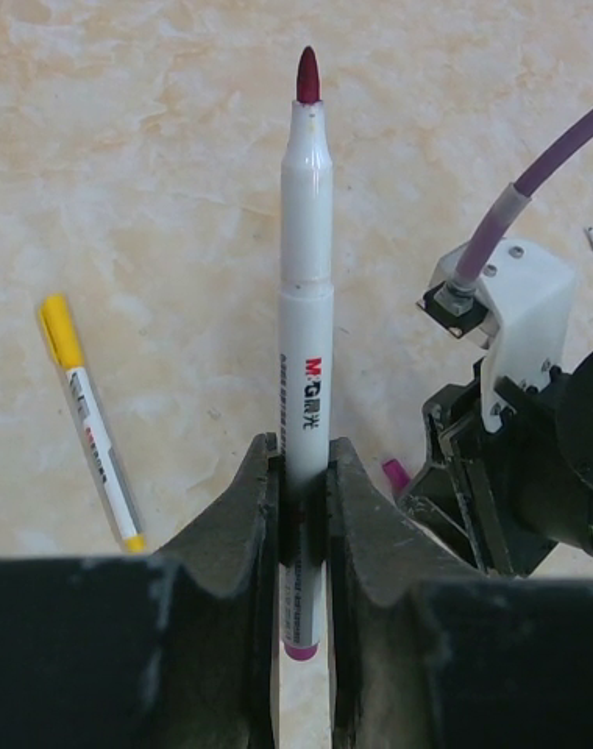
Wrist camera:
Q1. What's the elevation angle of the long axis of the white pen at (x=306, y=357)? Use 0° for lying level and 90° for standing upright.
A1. 42°.

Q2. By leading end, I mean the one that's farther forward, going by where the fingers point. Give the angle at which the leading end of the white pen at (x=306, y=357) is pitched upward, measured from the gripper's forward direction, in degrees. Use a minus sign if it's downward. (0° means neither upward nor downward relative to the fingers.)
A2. 69

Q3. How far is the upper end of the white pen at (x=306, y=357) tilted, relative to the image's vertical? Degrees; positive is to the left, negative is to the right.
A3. 0

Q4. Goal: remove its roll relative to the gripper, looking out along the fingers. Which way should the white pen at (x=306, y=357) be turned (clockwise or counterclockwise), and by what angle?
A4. Turn it CCW by 1°.

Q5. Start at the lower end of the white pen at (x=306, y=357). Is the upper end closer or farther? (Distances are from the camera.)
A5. Closer.

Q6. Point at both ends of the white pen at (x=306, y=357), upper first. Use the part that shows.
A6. (x=308, y=47) and (x=303, y=659)

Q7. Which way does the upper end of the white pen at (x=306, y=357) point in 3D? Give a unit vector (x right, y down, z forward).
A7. (0.00, -0.88, -0.48)

